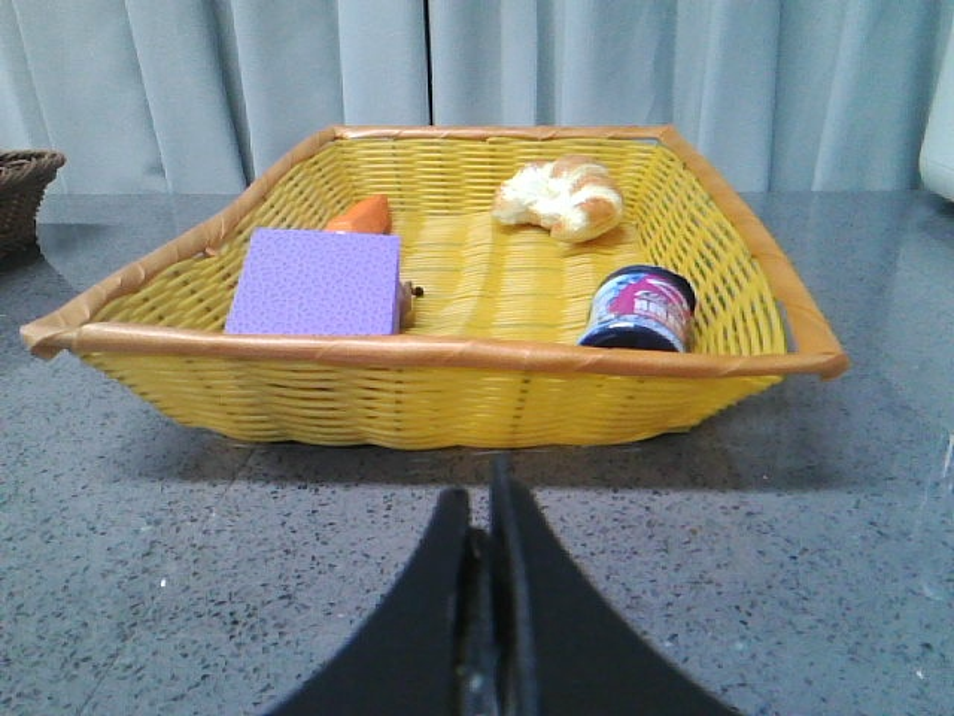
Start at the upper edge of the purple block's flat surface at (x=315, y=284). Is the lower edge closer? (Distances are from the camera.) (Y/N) Y
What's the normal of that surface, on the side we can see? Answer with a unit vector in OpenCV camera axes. (0.09, -0.65, -0.76)
